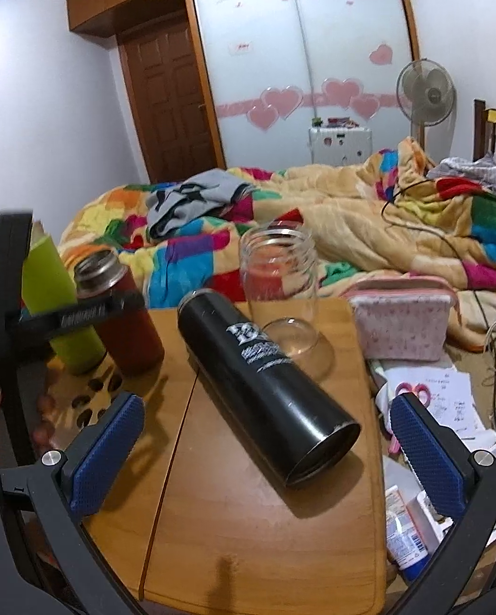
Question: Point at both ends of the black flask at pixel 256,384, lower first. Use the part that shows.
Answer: 329,469 and 186,296

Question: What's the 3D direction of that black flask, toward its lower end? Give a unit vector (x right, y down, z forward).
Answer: x=0.49, y=0.46, z=-0.74

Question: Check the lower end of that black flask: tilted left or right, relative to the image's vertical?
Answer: Right

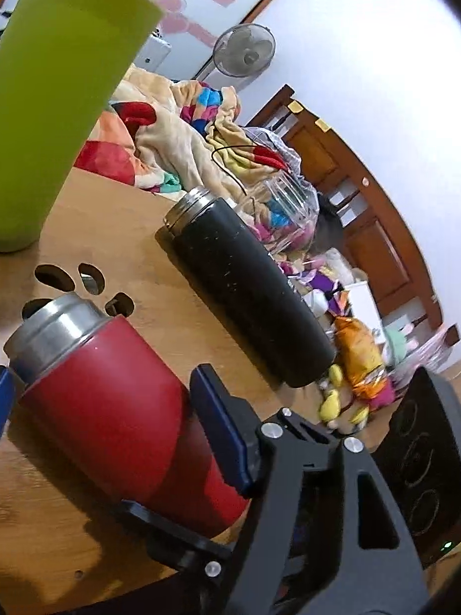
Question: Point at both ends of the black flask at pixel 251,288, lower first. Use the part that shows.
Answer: 316,380 and 177,203

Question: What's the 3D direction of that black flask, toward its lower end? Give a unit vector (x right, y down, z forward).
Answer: x=0.63, y=0.75, z=0.21

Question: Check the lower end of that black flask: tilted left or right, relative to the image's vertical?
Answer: Right

